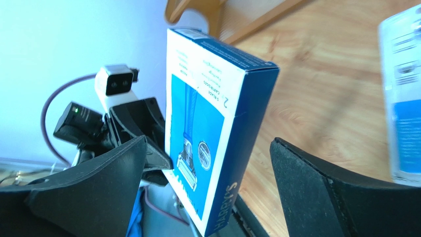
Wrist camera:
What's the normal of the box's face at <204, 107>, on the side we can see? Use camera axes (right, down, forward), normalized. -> x=-0.82, y=0.25, z=-0.51
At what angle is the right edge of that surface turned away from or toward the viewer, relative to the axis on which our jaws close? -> toward the viewer by 55°
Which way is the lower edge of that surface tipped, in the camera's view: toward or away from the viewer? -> away from the viewer
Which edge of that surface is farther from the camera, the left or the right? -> the left edge
